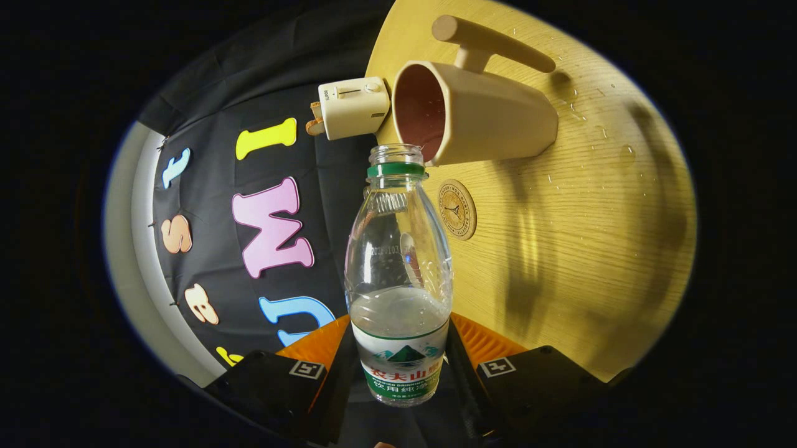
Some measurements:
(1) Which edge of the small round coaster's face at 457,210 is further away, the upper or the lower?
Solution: The lower edge.
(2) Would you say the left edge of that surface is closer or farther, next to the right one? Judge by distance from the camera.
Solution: Farther.
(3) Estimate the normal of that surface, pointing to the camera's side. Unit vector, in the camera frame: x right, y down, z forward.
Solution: x=-0.95, y=0.16, z=-0.25
